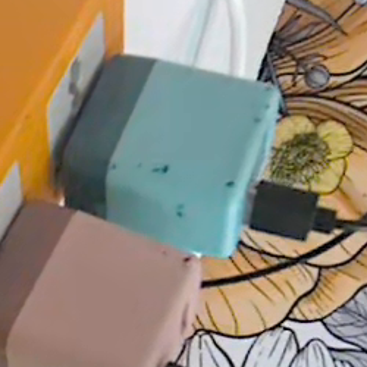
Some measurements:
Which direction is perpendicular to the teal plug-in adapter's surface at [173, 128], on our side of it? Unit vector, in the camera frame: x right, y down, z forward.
(0.01, -0.61, -0.80)
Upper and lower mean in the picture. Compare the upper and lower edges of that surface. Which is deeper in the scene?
Upper.
